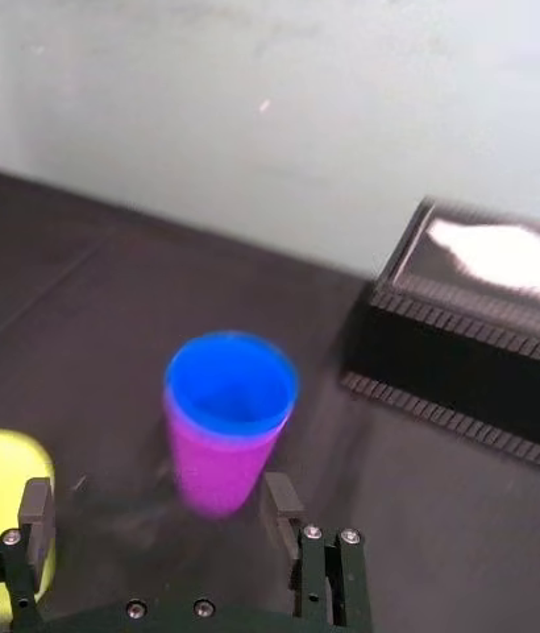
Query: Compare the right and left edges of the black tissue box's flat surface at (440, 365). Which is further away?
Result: left
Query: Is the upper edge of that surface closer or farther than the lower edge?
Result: closer
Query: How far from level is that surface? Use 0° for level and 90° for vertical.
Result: 89°
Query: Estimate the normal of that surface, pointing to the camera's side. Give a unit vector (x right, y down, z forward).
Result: x=-0.39, y=0.55, z=-0.74
